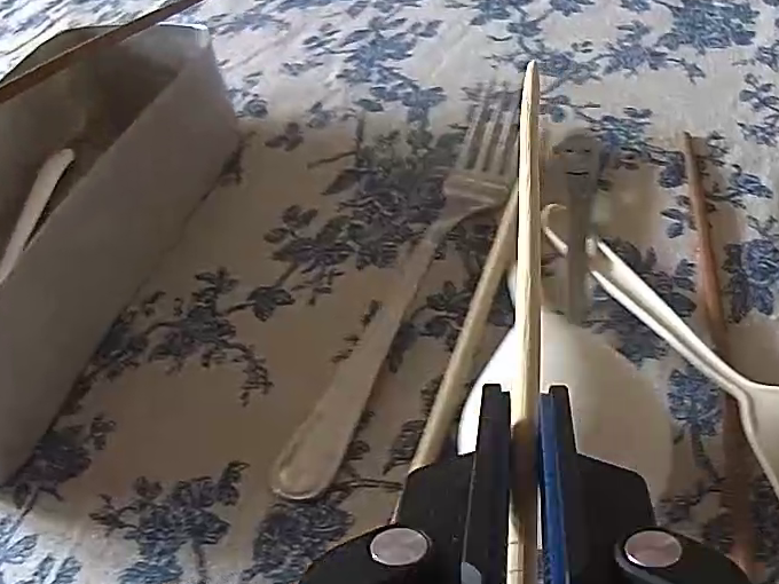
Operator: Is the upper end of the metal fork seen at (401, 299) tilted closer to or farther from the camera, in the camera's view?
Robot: Farther from the camera.
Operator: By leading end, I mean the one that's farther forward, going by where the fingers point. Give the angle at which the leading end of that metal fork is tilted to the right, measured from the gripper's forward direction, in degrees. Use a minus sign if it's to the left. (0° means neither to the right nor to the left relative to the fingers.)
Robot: 23
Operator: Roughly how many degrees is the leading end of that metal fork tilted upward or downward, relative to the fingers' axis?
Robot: 32° upward.
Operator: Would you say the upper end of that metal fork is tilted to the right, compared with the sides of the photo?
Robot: Yes.
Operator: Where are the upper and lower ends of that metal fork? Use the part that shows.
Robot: (521, 102) and (287, 499)
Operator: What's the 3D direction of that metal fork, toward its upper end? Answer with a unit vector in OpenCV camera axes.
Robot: x=0.45, y=-0.73, z=0.51
